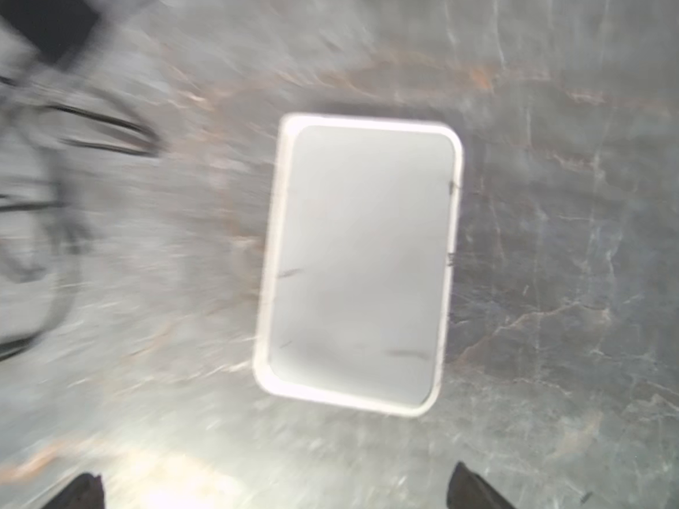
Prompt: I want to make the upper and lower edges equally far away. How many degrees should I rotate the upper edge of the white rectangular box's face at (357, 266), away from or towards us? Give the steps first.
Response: Normal (right, down, forward): x=0.01, y=-0.11, z=-0.99
Result: turn it 5° towards us

